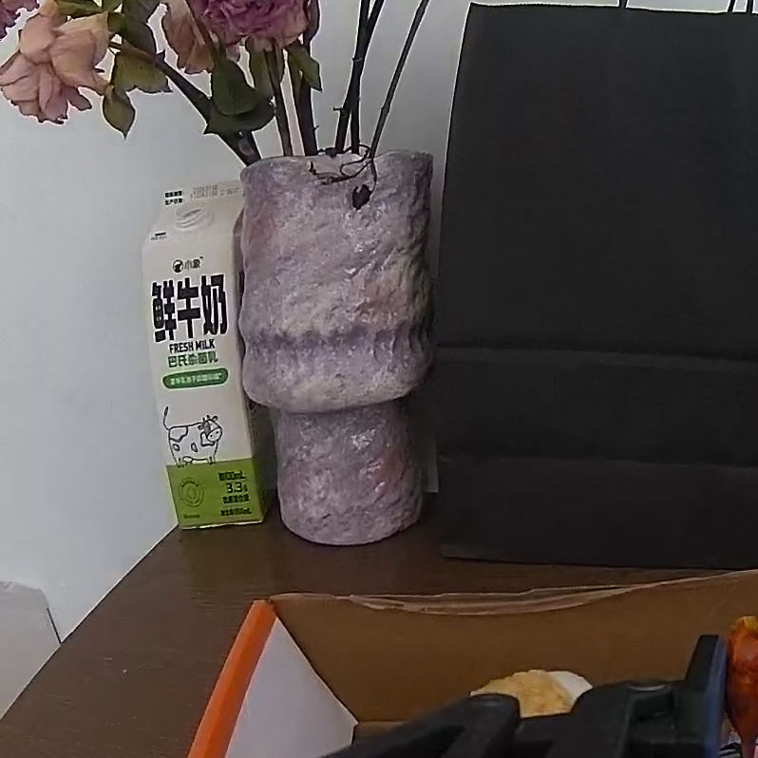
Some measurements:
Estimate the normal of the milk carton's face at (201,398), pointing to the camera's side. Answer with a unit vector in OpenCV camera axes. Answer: x=-0.09, y=0.23, z=-0.97
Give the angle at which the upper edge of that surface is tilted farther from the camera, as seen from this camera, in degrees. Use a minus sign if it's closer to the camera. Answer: -16
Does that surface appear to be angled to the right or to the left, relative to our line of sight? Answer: to the left
